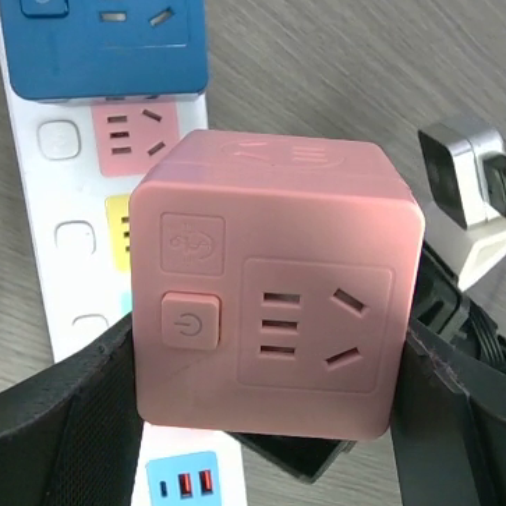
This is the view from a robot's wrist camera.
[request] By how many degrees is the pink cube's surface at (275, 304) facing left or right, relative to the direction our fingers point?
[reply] 1° right
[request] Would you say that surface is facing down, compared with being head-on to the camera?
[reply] yes
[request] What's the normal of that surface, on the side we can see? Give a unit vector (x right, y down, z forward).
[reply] x=-0.03, y=0.38, z=-0.93
